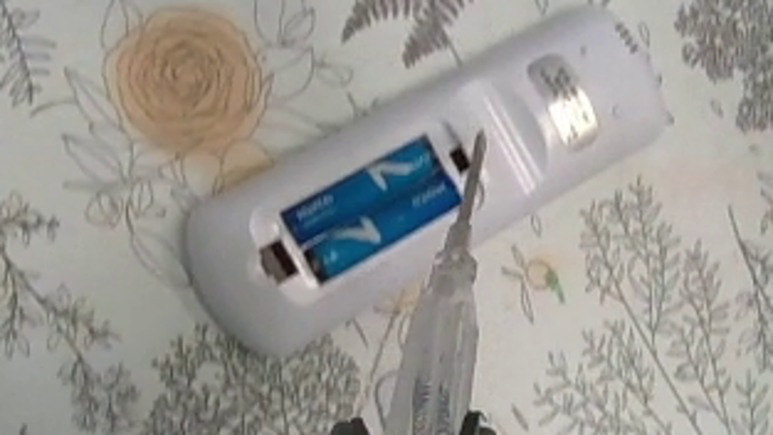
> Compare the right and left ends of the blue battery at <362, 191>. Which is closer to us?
Left
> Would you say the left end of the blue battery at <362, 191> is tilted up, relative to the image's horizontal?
Nope
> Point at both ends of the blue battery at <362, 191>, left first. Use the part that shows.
<288, 230> and <435, 153>
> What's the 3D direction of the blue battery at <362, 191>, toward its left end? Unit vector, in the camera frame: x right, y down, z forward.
(-0.84, 0.45, -0.29)
